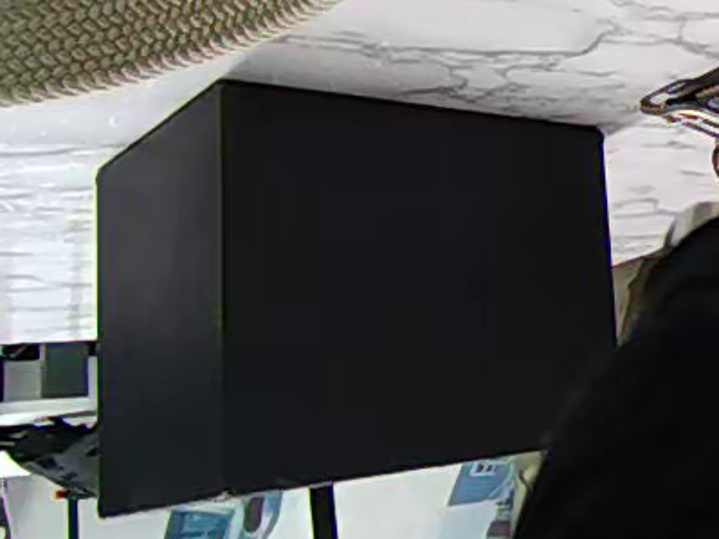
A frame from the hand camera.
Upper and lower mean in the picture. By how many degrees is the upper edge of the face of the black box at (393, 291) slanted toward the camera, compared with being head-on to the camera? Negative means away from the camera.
-8
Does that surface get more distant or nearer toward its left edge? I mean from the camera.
nearer
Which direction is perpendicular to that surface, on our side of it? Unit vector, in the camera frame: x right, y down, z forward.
(0.40, -0.15, -0.91)
